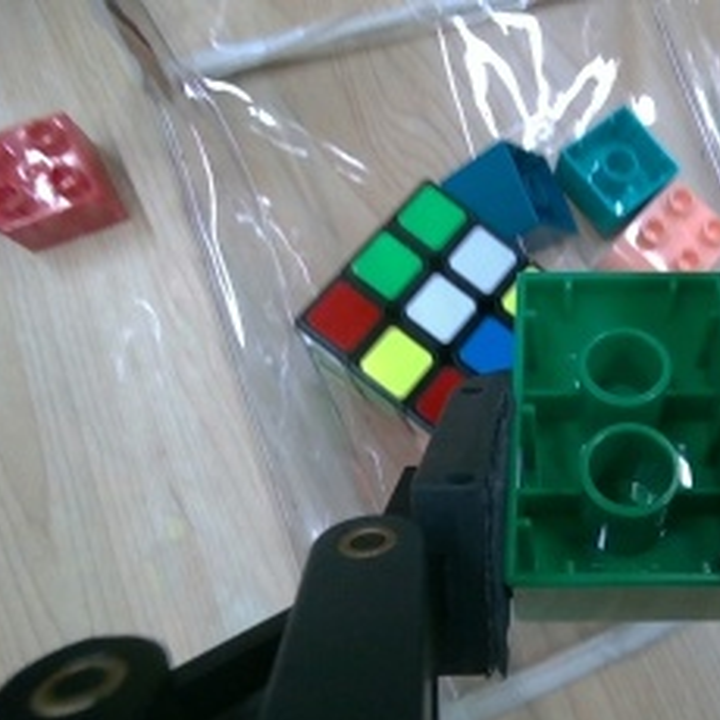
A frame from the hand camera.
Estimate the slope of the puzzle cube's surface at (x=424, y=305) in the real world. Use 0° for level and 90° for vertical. 0 degrees
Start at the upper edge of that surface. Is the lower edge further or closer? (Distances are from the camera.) closer
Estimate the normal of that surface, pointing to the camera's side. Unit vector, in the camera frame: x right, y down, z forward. [-0.11, -0.21, -0.97]
